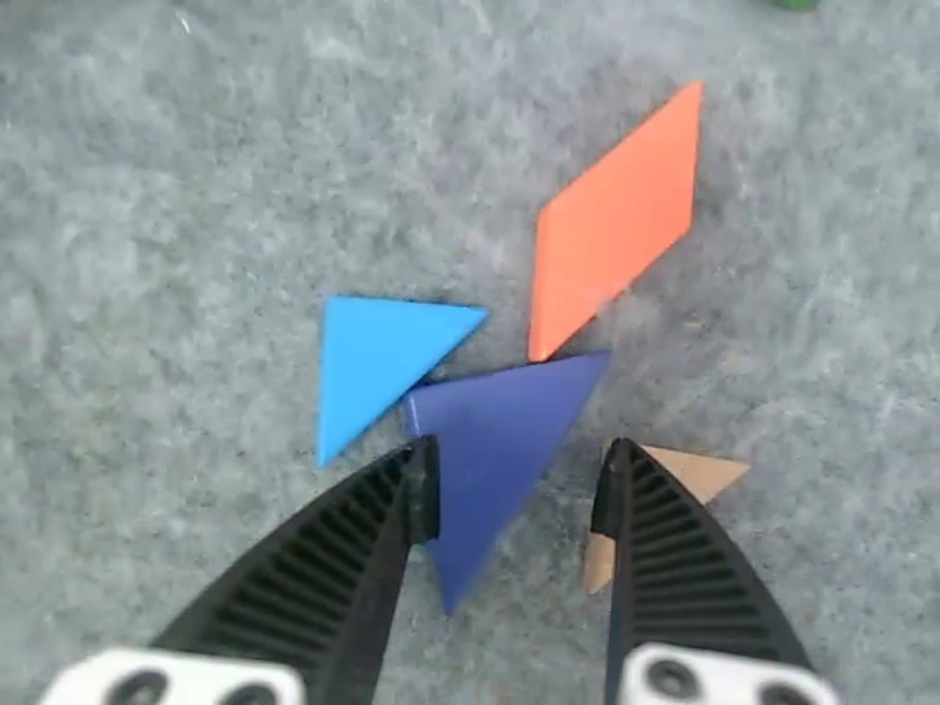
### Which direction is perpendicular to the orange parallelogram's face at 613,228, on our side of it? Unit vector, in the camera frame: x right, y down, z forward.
(0.20, 0.01, -0.98)

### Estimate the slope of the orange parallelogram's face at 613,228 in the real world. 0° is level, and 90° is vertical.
1°

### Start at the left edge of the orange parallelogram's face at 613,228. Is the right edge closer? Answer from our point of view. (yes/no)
No

